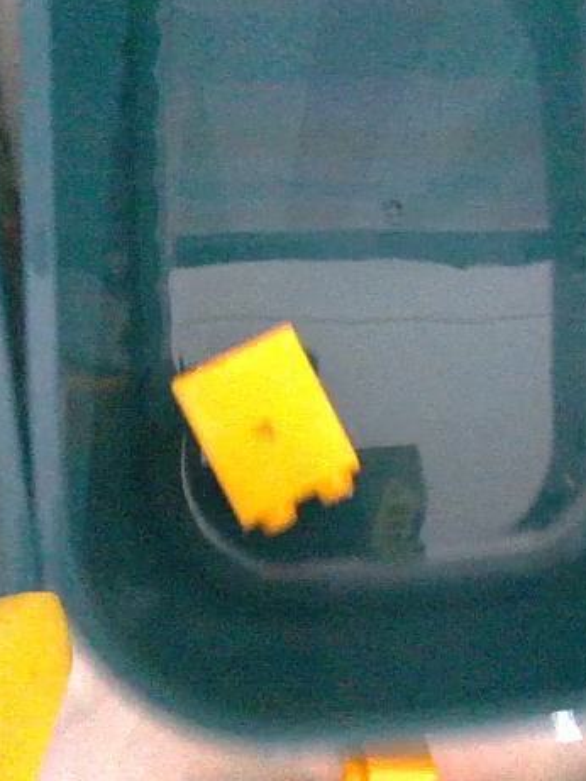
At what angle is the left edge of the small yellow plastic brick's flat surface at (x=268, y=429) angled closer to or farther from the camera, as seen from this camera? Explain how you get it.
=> Normal (right, down, forward): (0.06, 0.00, -1.00)
Result: 1 degree closer.
